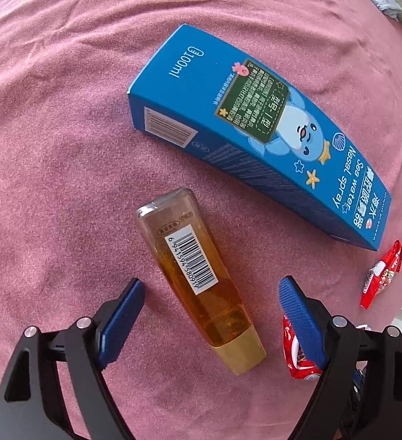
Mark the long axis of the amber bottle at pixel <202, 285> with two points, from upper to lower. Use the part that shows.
<161, 196> and <248, 370>

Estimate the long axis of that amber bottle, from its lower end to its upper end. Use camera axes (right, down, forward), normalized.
(-0.38, -0.90, -0.21)

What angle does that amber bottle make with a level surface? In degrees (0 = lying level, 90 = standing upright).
1°

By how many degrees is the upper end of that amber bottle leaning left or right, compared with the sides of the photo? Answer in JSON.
{"direction": "left", "degrees": 26}

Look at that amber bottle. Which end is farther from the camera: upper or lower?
lower

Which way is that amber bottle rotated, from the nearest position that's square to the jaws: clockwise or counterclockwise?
counterclockwise

